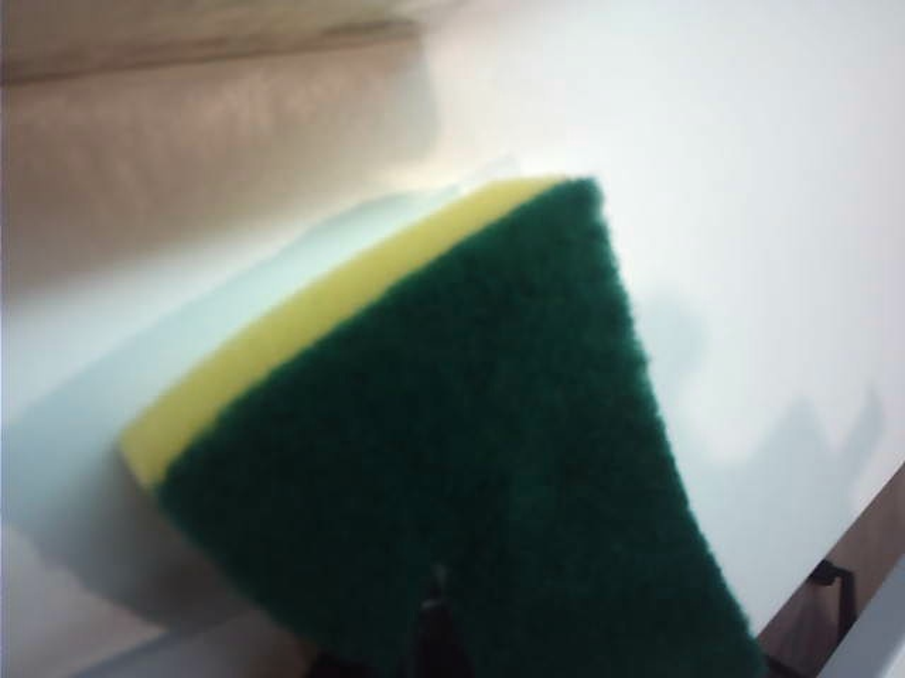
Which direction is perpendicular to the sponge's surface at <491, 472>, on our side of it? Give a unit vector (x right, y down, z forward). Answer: (0.49, 0.08, -0.87)
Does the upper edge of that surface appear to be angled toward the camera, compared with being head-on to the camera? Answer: yep
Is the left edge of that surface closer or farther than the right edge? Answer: closer
